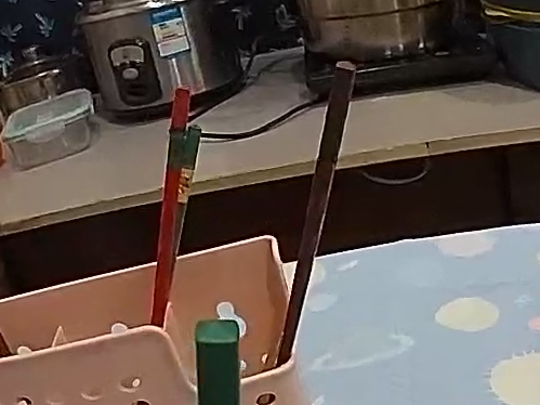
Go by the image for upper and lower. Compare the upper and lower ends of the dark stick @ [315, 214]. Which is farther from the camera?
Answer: lower
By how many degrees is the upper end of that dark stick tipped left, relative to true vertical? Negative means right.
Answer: -21
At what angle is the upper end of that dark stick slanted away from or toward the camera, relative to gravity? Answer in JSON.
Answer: {"direction": "toward", "degrees": 8}
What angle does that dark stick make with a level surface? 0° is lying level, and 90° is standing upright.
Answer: 67 deg
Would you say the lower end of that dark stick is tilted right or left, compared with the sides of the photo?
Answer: left
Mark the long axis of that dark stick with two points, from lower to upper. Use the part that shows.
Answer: [281, 366] and [347, 62]
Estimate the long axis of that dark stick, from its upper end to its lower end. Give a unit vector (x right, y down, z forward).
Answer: [-0.15, 0.86, 0.49]
